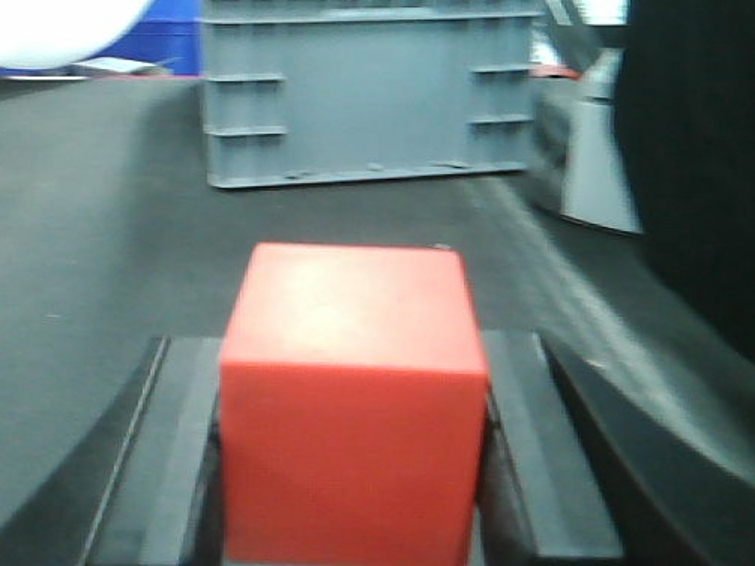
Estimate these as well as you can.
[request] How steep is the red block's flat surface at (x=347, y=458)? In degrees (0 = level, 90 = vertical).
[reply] 89 degrees
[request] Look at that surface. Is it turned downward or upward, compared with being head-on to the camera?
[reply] Down
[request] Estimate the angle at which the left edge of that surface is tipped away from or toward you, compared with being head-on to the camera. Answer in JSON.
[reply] {"direction": "toward", "degrees": 1}
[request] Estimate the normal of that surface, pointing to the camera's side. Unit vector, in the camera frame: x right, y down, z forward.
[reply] x=0.05, y=0.50, z=-0.87
